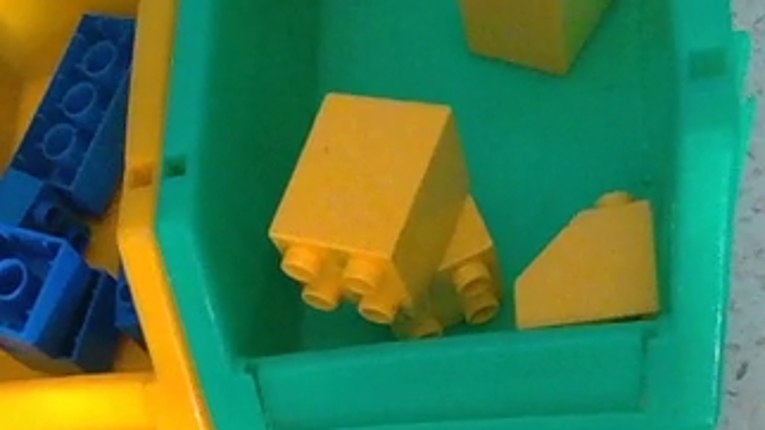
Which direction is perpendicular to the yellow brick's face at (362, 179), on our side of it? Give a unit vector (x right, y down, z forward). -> x=-0.23, y=-0.49, z=-0.84
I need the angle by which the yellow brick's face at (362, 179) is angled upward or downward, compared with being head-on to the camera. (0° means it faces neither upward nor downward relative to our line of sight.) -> 32° upward
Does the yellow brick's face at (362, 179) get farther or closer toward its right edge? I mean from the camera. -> closer
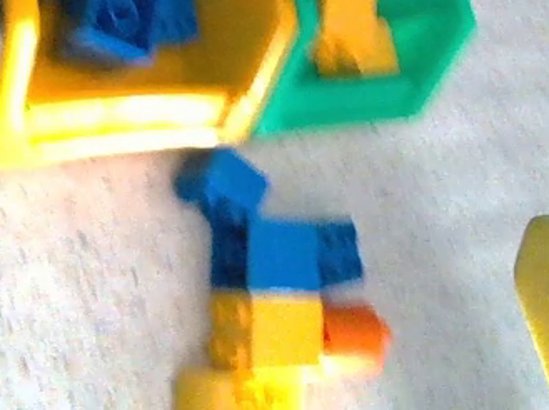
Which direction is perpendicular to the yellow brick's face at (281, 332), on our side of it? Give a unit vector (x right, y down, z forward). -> x=0.61, y=-0.04, z=-0.79
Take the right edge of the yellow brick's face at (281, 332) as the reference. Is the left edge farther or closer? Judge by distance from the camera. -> closer
